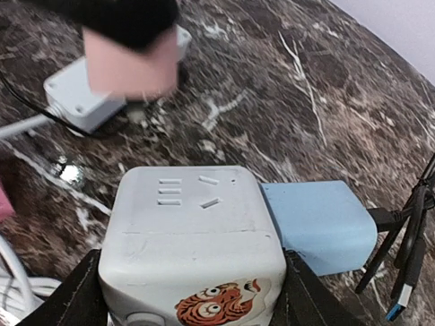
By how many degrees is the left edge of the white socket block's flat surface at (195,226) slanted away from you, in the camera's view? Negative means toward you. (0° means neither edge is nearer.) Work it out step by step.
Normal (right, down, forward): (0.05, -0.85, -0.52)
Result: -2

